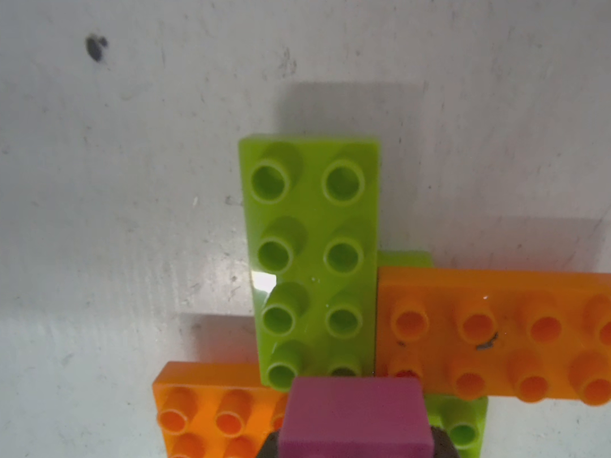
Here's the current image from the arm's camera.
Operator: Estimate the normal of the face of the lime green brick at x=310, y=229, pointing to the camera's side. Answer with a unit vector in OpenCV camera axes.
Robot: [-0.09, 0.34, -0.94]
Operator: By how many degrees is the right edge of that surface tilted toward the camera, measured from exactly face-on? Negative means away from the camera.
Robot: 5
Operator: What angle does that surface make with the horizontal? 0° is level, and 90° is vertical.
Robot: 2 degrees
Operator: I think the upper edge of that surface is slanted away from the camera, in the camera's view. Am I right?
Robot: No
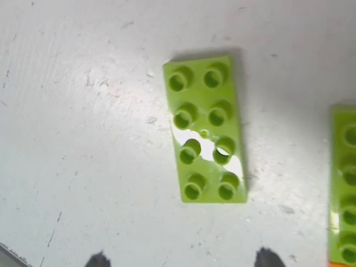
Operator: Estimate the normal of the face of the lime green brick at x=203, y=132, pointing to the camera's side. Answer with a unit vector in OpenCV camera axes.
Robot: [-0.21, 0.36, -0.91]
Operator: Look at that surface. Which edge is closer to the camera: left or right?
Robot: Right
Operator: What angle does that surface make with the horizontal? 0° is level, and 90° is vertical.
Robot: 1 degree
